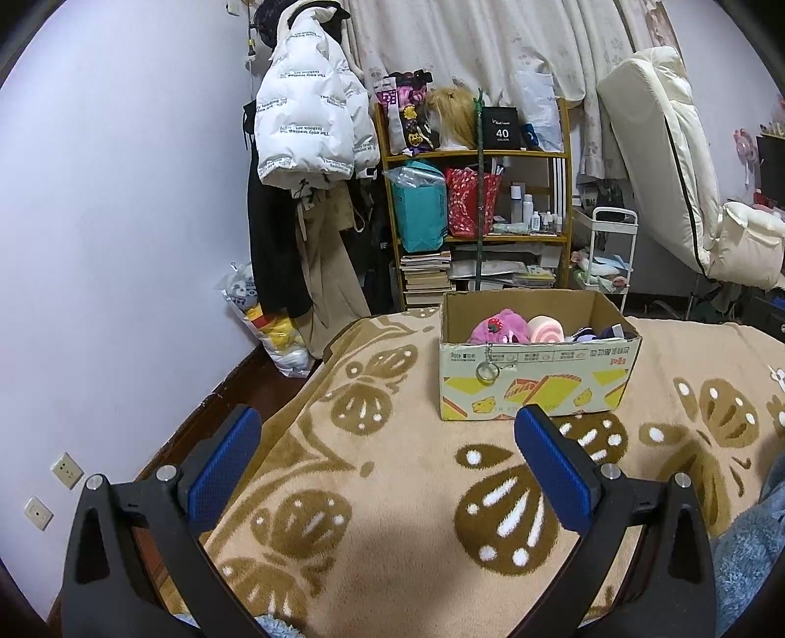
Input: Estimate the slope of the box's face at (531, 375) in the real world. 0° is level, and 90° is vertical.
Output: 90 deg
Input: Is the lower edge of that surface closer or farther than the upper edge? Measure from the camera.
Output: farther
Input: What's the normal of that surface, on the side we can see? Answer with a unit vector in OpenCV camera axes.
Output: [-0.16, 0.48, -0.86]
